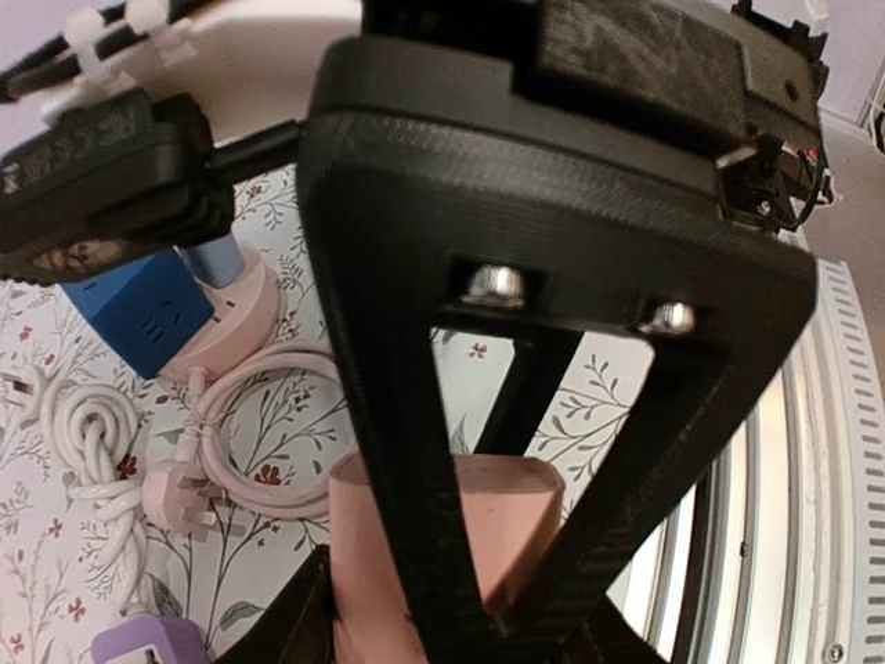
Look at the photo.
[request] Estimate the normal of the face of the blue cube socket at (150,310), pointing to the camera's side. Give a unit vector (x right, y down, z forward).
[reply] (0.83, 0.42, -0.36)
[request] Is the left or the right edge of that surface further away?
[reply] right
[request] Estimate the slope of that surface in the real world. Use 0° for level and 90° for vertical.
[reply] 90 deg
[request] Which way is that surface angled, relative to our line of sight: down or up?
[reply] down
